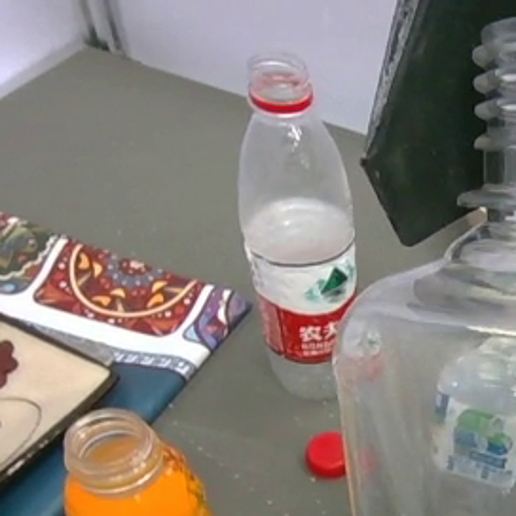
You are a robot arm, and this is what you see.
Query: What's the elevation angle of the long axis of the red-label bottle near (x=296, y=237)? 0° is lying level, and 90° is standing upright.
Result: 81 deg
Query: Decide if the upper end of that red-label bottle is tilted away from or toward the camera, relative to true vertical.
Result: Away
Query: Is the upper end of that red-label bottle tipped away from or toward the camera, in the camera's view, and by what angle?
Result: Toward by 31 deg
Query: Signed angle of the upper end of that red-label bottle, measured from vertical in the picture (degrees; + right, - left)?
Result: -4
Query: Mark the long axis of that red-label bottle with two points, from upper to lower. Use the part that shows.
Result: (x=284, y=55) and (x=307, y=400)
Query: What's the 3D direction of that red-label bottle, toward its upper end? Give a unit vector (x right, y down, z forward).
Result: x=-0.05, y=-0.86, z=-0.51
